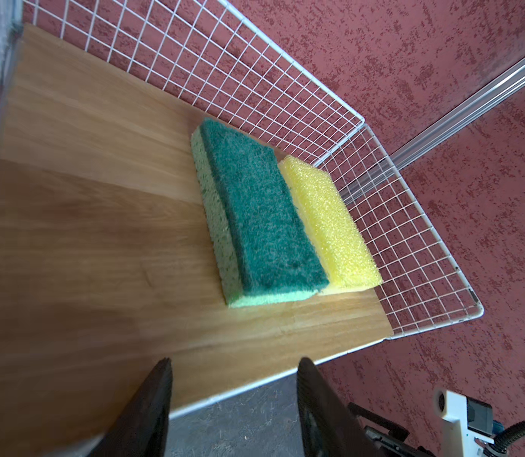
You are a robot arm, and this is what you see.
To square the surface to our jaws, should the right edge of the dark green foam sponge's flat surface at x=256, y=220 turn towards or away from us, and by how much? turn it 36 degrees towards us
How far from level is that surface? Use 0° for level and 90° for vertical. 1 degree
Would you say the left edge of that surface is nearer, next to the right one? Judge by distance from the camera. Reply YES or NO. YES
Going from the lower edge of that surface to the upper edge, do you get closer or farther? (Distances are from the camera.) farther
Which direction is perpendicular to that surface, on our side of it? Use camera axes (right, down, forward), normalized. x=0.66, y=-0.48, z=-0.57
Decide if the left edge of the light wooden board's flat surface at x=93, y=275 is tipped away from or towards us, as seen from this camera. towards
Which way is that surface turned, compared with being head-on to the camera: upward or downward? up
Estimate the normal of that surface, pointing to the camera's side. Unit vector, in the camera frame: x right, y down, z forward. x=0.67, y=-0.49, z=-0.55
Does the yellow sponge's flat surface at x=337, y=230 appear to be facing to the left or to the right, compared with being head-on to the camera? right
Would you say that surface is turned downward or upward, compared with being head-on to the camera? up
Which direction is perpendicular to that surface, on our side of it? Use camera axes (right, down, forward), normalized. x=0.65, y=-0.49, z=-0.58
